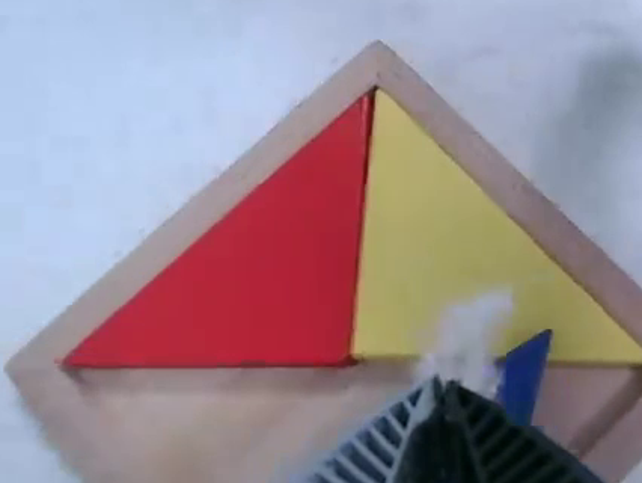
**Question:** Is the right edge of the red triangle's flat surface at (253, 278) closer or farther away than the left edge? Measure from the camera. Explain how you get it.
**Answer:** Normal (right, down, forward): [-0.31, -0.28, -0.91]
Result: closer

